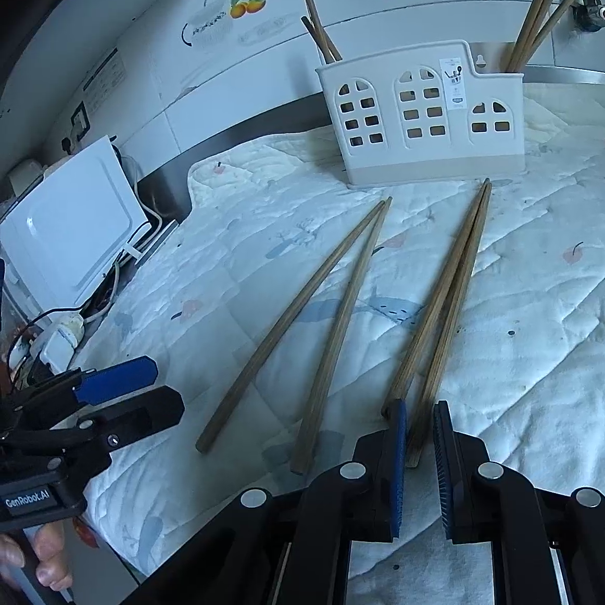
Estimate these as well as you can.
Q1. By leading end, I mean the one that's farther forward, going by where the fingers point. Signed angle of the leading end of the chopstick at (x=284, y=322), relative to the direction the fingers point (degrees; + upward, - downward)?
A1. 37

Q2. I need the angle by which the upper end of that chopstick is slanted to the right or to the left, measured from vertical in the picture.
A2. 36 degrees right

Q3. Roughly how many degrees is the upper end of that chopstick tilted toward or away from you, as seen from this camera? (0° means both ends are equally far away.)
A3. 31 degrees away

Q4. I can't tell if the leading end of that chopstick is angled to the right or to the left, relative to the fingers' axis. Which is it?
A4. Right

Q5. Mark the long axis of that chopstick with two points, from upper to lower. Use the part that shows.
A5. (x=384, y=201) and (x=199, y=452)

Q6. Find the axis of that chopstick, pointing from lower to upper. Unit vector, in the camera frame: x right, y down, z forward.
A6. x=0.54, y=-0.69, z=0.49

